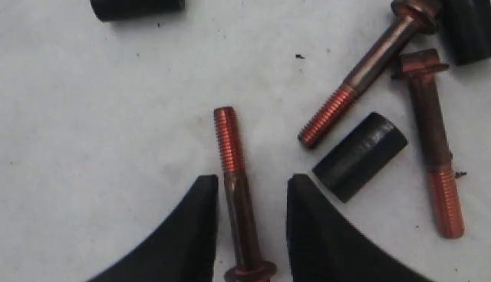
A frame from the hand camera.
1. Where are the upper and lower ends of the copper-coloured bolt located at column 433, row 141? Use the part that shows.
column 414, row 52 and column 454, row 238
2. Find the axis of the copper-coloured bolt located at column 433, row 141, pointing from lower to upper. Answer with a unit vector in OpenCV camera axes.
(-0.23, -0.96, -0.14)
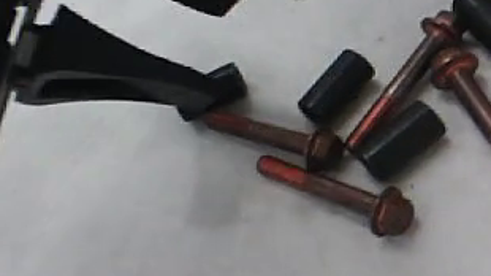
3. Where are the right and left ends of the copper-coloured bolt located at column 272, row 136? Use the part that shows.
column 342, row 157 and column 202, row 115
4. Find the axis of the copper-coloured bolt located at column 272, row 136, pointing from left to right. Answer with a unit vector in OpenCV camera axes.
(0.72, 0.23, -0.65)
